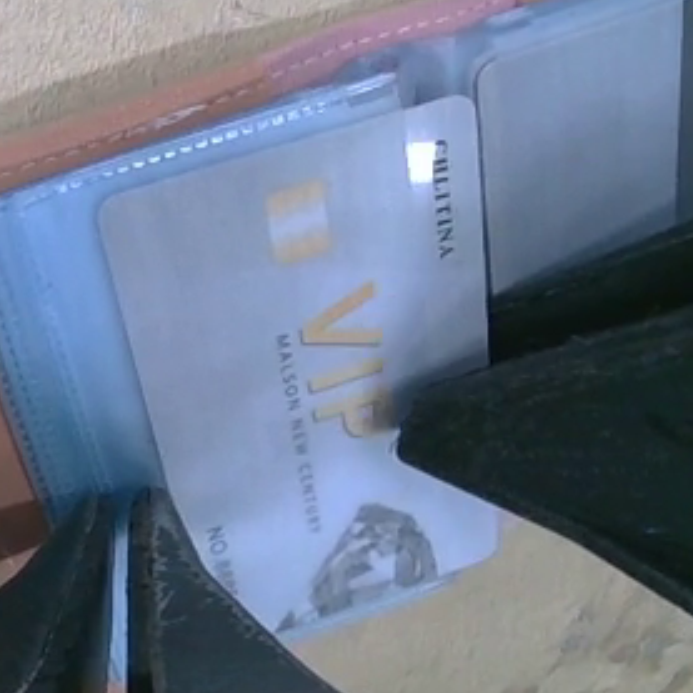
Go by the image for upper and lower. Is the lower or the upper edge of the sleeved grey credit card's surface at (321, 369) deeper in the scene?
Lower

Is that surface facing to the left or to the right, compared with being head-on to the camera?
Right

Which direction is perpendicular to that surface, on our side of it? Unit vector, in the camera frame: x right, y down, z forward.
x=0.39, y=0.40, z=-0.83

